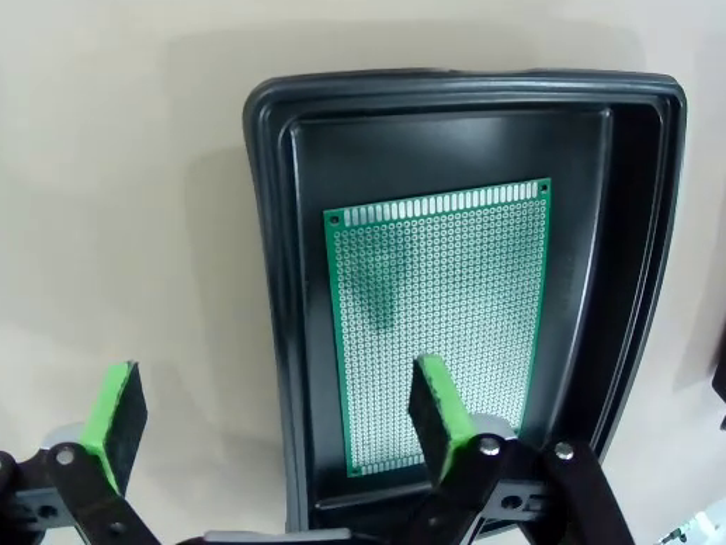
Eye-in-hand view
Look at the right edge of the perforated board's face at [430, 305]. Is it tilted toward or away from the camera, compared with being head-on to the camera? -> away from the camera
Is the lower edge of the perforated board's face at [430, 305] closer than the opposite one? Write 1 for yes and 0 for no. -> 0
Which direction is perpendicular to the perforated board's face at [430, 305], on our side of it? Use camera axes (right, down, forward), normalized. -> [0.22, 0.43, -0.87]
